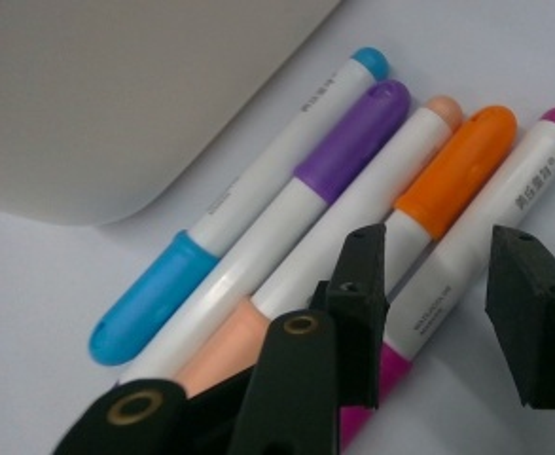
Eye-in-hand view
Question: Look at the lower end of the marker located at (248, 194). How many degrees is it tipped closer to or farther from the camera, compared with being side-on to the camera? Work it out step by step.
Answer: Ends: lower (98, 361); upper (377, 51)
Axis, upper to lower (right, down, forward): [-0.64, 0.76, 0.05]
Result: 3 degrees farther from the camera

